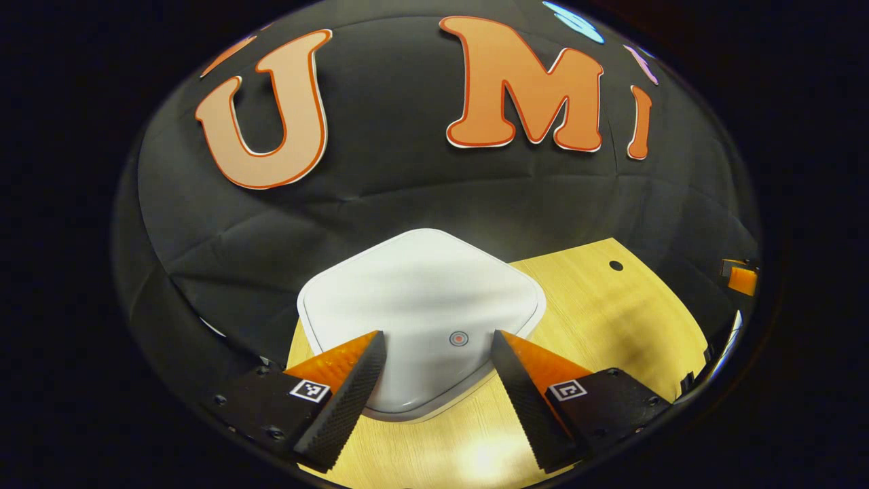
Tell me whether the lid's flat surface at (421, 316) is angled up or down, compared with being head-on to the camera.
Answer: up
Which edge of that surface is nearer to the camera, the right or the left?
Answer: right
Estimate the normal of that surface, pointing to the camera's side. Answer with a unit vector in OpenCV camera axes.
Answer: x=-0.08, y=-0.80, z=-0.60
